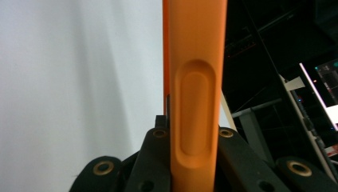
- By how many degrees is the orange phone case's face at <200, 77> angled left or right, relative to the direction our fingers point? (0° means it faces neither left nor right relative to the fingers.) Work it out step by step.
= Normal (right, down, forward): (-0.04, 0.32, -0.94)
Fingers: (-0.01, -0.31, 0.95)
Result: 3 deg left
